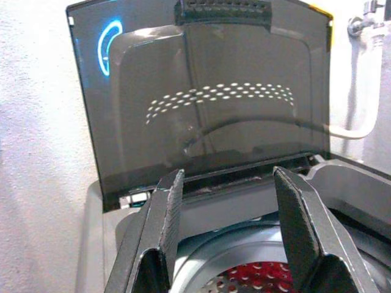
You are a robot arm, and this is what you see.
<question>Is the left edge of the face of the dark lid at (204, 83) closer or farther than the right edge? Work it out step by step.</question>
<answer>Normal (right, down, forward): [0.35, 0.25, -0.90]
Result: closer</answer>
